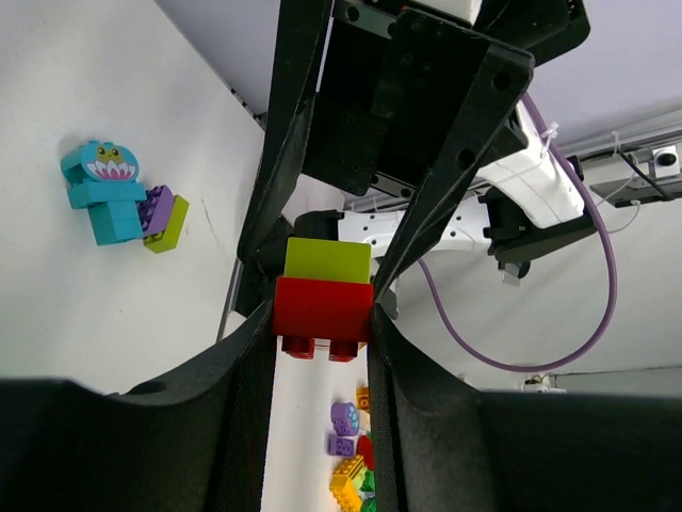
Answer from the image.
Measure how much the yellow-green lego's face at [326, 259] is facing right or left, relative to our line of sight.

0 degrees.

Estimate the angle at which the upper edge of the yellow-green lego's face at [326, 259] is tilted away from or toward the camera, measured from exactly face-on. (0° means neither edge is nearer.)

Away by 15 degrees.

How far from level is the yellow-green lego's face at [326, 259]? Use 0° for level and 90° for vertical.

61 degrees.

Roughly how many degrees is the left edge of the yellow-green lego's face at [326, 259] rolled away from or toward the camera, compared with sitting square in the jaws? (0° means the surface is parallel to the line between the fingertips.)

Toward by 2 degrees.

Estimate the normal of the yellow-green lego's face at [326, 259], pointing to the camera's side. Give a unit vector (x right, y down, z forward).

x=0.03, y=-0.26, z=-0.97

